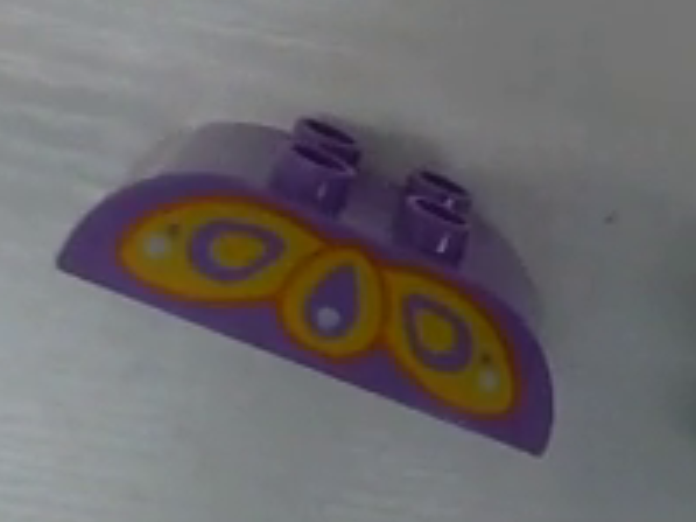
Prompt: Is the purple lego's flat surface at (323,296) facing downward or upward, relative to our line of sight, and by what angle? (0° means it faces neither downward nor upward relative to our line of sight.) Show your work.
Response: Normal (right, down, forward): [-0.08, 0.26, -0.96]
Result: Downward by 16 degrees.

